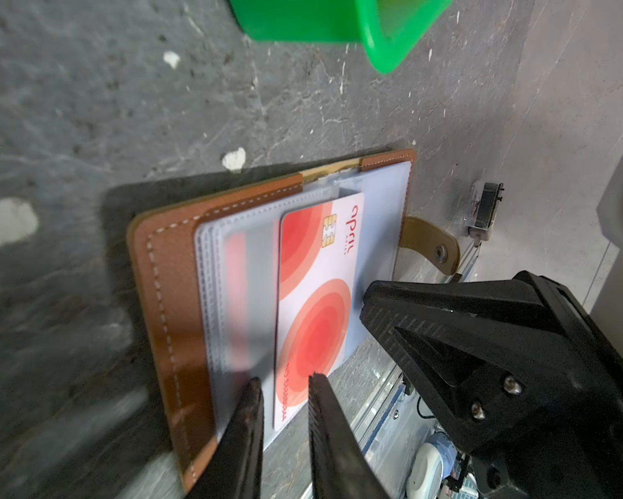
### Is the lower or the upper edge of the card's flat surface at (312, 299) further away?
the lower edge

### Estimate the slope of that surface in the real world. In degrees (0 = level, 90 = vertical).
1 deg

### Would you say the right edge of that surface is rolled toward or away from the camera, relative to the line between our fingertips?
away from the camera

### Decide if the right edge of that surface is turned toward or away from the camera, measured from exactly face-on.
away from the camera

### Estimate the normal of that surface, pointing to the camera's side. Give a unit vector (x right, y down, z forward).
x=0.79, y=0.28, z=-0.54

